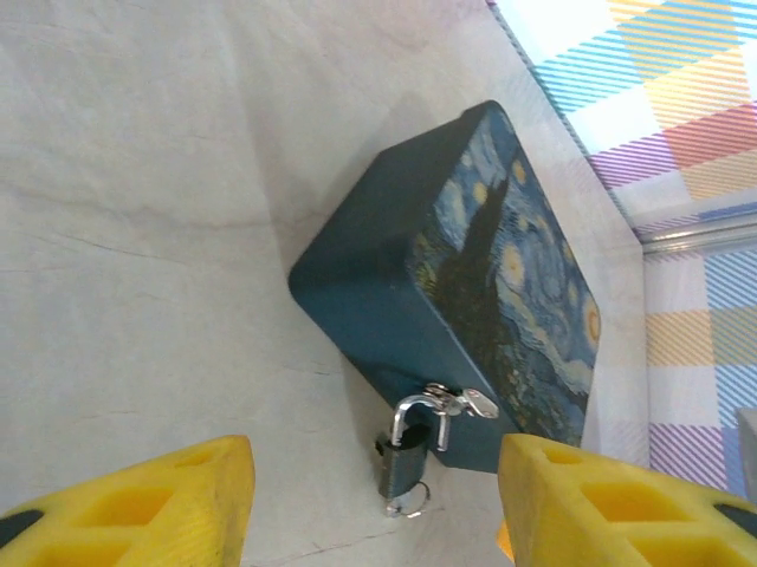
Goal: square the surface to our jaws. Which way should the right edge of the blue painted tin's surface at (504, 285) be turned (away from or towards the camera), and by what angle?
Turn it 47 degrees towards the camera
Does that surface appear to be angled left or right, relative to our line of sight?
Right
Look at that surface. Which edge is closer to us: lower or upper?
Lower
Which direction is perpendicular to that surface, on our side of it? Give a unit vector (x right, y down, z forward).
x=0.74, y=-0.12, z=-0.66
